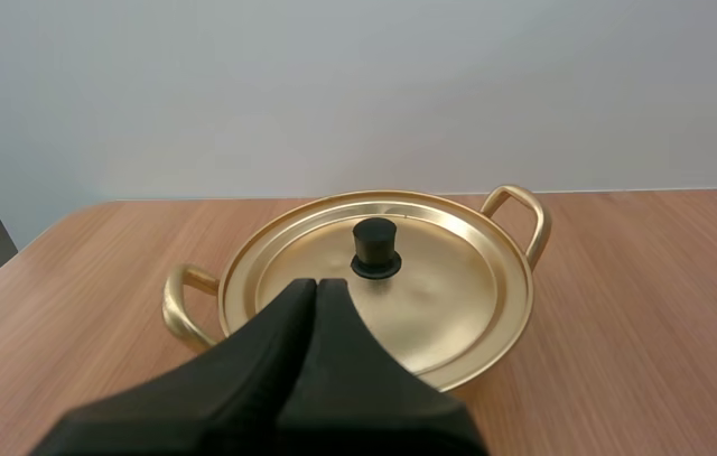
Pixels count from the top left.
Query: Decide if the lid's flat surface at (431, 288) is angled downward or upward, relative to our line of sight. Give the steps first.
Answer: Normal (right, down, forward): x=-0.06, y=-0.86, z=-0.51
Result: Up.
